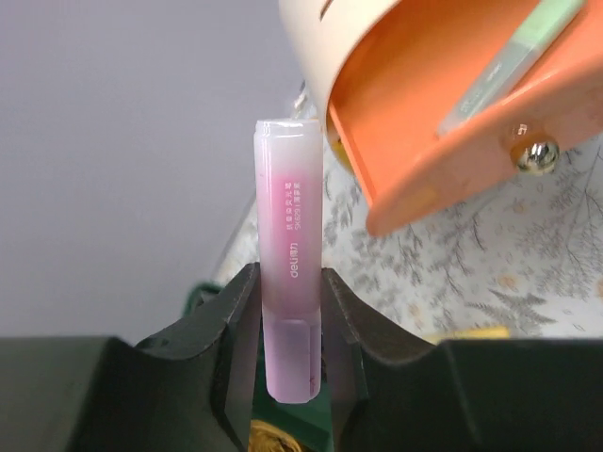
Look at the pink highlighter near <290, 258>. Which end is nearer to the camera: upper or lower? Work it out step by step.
Ends: upper <286, 120>; lower <293, 403>
Axis, lower to upper (right, down, forward): [-0.01, -0.95, -0.31]
Result: Upper

